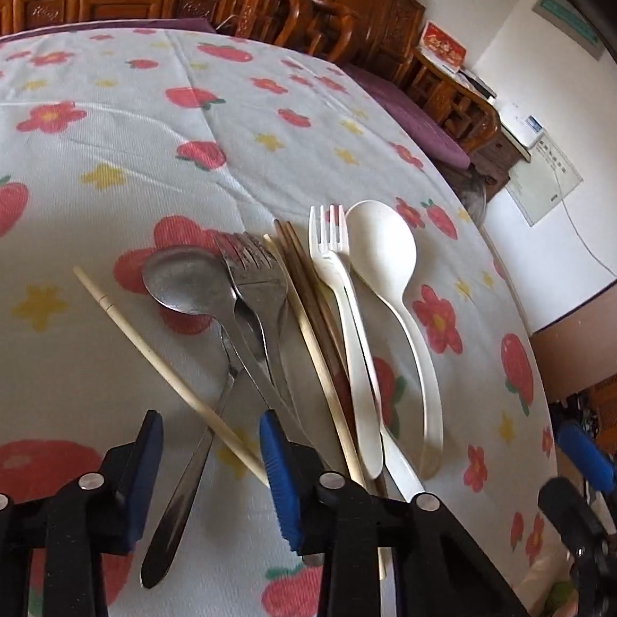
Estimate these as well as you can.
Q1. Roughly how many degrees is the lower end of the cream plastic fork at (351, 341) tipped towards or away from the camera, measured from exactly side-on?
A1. Towards the camera by 20°.

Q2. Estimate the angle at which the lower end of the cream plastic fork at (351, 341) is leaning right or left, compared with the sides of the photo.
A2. Right by 14°.

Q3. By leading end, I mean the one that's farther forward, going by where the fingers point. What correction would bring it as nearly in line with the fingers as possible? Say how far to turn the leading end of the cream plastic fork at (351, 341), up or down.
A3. Turn it down by 53°.

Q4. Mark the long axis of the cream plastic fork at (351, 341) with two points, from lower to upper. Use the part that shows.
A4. (376, 478) and (309, 207)

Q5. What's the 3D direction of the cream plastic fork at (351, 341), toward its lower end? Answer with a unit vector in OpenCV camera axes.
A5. [0.21, 0.89, -0.41]

